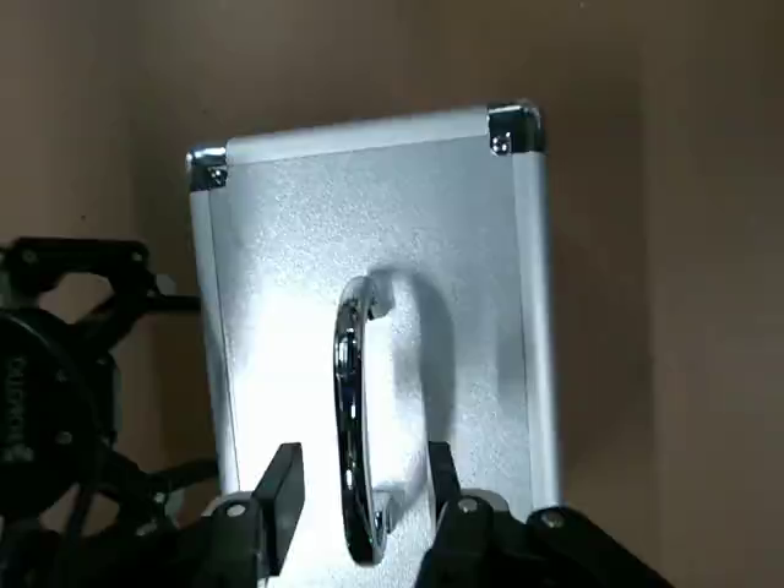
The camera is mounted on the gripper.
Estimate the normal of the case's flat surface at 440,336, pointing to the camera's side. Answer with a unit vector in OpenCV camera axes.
(-0.12, 0.09, -0.99)
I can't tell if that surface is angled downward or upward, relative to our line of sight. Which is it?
down
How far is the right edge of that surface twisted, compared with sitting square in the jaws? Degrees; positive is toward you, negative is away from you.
6
